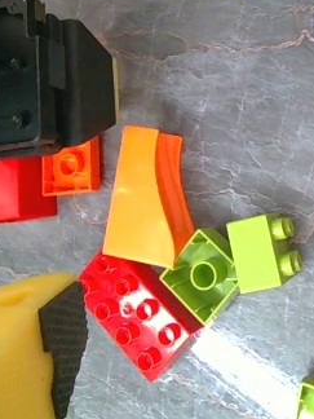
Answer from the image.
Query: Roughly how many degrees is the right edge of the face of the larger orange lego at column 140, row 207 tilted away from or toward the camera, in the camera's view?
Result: Toward by 28°
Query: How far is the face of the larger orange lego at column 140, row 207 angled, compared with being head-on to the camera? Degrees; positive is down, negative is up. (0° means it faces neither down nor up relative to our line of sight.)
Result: 0
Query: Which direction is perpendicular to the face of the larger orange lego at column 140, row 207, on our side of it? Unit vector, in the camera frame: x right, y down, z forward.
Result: x=-0.44, y=0.00, z=-0.90
